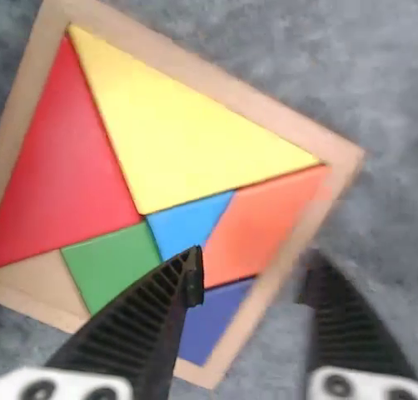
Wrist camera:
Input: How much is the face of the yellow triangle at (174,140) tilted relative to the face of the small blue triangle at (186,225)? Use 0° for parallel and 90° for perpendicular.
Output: 2°.
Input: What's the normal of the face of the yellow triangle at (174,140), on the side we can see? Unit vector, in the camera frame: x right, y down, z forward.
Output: (-0.01, 0.26, -0.96)
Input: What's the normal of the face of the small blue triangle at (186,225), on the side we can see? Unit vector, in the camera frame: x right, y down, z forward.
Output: (-0.04, 0.28, -0.96)
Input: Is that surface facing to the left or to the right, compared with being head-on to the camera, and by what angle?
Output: 6° to the left.
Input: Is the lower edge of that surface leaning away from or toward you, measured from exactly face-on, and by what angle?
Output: 20° away from me.
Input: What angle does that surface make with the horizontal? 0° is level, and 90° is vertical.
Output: 0°.
